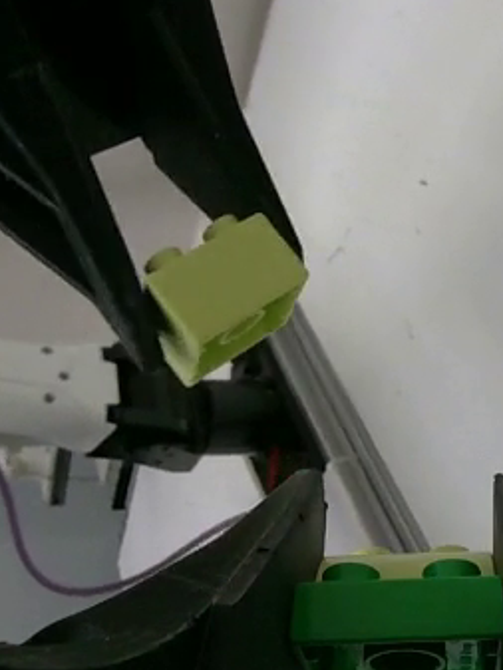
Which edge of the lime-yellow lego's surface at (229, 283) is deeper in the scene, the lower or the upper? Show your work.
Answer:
Normal (right, down, forward): [0.11, -0.31, -0.95]
Result: Upper
